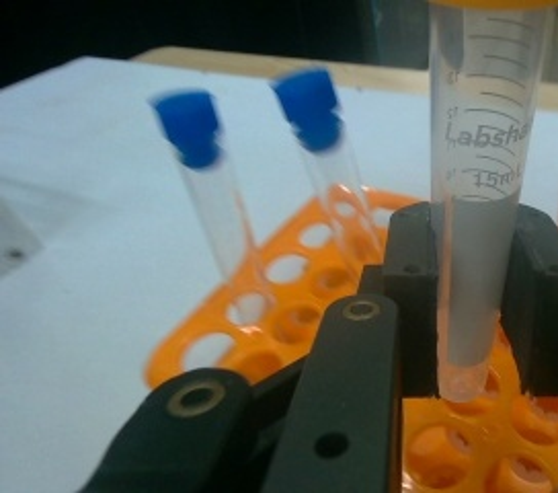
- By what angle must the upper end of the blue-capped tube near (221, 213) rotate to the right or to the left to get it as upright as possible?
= turn it to the left by 6°
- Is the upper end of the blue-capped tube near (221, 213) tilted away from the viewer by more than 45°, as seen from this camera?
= no
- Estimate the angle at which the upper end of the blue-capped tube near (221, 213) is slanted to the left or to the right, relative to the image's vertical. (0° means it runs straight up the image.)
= to the left by 19°
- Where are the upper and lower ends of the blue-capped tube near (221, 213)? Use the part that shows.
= (178, 91) and (260, 323)
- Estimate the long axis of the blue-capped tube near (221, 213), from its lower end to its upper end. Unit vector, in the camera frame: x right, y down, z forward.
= (-0.21, -0.80, -0.56)
